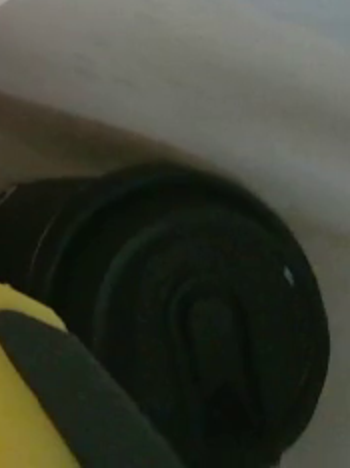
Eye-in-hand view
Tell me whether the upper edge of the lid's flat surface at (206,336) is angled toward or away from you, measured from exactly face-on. Toward.
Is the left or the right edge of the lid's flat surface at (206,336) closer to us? Left.
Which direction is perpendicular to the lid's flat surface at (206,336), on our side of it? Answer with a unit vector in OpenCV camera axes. (0.58, 0.14, -0.81)
